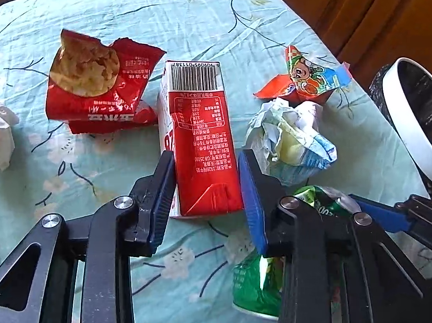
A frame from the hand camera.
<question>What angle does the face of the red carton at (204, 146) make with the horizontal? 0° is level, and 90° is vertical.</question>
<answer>10°</answer>
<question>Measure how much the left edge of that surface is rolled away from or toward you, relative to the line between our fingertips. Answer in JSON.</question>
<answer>{"direction": "toward", "degrees": 4}</answer>
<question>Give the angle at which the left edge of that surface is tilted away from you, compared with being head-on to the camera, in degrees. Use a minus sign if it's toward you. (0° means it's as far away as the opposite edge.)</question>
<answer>-5</answer>
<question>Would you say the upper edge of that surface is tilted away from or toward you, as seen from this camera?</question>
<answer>away</answer>
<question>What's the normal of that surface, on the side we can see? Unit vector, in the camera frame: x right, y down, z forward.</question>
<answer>x=0.13, y=-0.25, z=-0.96</answer>
